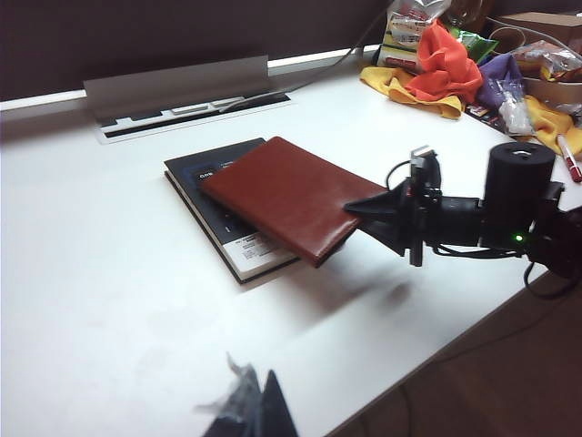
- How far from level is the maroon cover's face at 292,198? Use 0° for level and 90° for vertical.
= 11 degrees
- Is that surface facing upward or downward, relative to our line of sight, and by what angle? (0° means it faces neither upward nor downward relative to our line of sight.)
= 48 degrees up
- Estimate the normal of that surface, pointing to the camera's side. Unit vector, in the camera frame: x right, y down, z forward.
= (-0.06, -0.71, -0.71)
